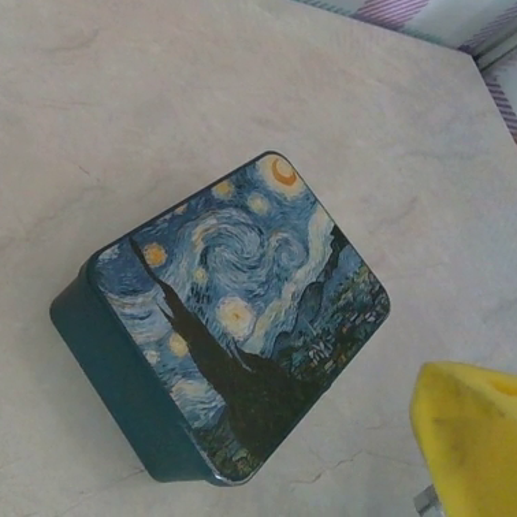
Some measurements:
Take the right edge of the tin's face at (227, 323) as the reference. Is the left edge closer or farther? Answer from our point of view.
closer
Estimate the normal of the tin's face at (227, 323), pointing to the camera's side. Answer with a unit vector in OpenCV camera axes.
(0.58, -0.35, -0.73)
